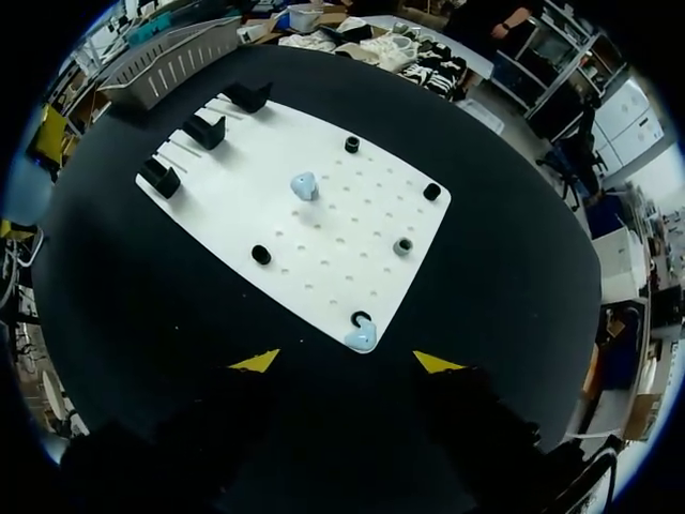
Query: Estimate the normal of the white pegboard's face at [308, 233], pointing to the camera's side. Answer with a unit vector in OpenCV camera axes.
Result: (0.09, -0.25, -0.96)
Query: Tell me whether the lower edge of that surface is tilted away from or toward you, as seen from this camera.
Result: toward
